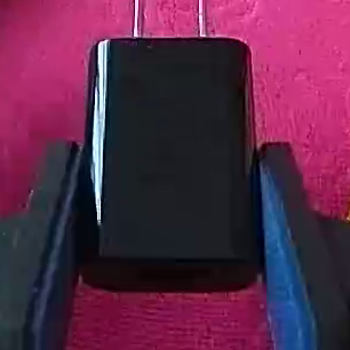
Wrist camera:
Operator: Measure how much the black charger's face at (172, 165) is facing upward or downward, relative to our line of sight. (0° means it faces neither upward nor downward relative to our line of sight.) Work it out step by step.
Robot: Normal (right, down, forward): (0.05, -0.39, -0.92)
Result: up by 24°
